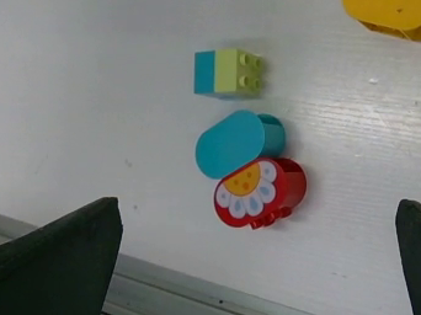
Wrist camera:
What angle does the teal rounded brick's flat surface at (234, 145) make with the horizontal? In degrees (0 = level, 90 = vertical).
0°
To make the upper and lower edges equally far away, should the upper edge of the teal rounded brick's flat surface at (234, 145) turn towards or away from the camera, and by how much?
turn it towards the camera by 3°
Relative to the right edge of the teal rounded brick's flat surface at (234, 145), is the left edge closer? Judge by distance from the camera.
no
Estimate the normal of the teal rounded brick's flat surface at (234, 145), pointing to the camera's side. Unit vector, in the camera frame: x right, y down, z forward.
(-0.59, -0.02, -0.81)
